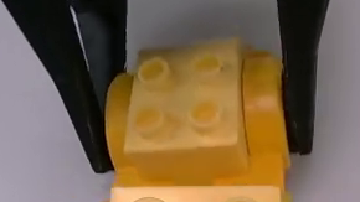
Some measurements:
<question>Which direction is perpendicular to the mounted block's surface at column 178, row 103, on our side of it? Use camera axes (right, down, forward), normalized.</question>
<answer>x=-0.22, y=-0.56, z=-0.80</answer>
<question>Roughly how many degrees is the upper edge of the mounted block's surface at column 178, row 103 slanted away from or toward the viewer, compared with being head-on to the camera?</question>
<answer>35° away.</answer>
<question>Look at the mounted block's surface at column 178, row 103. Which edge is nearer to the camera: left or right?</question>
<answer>Right.</answer>
